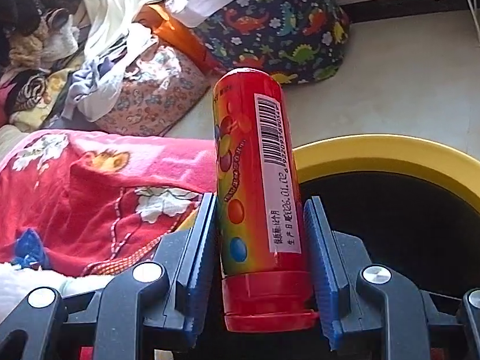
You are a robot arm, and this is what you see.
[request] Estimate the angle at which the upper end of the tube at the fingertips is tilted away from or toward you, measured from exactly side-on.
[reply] 21 degrees away
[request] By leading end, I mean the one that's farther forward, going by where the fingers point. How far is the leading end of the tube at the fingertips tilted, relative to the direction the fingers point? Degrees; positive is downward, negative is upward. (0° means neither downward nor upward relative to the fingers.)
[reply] -44
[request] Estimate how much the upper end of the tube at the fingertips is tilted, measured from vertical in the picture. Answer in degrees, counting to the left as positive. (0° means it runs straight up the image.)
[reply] 4
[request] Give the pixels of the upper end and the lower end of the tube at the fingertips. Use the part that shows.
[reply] (249, 67) and (269, 333)
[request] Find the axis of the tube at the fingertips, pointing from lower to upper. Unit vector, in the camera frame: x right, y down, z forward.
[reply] [-0.04, -0.93, 0.37]
